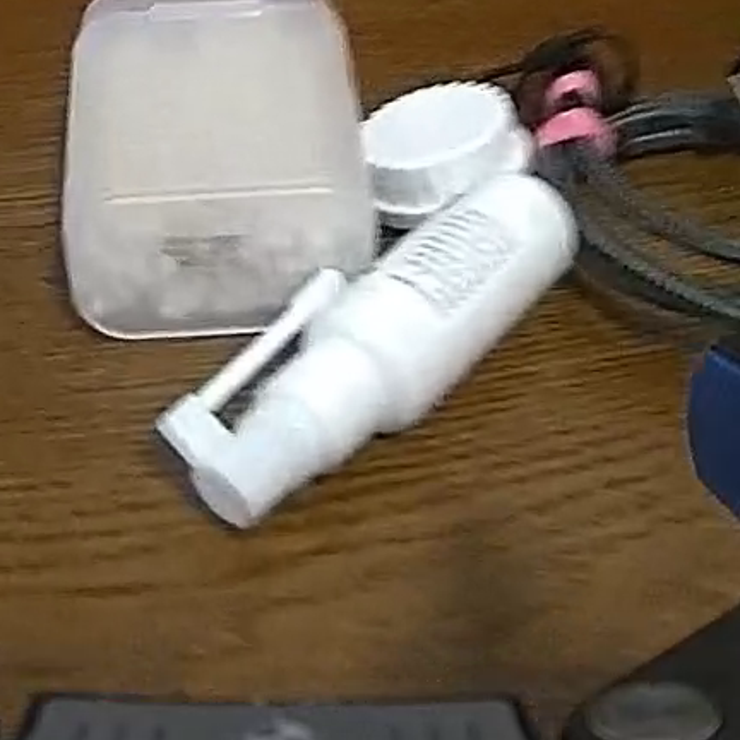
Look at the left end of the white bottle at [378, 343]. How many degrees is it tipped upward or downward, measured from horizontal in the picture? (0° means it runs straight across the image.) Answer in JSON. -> {"direction": "down", "degrees": 38}
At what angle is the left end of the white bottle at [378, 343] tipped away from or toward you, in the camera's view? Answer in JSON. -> {"direction": "toward", "degrees": 26}
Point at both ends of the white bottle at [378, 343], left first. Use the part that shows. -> [191, 486] and [561, 195]
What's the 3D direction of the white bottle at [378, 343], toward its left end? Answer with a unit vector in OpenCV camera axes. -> (-0.71, 0.57, -0.41)
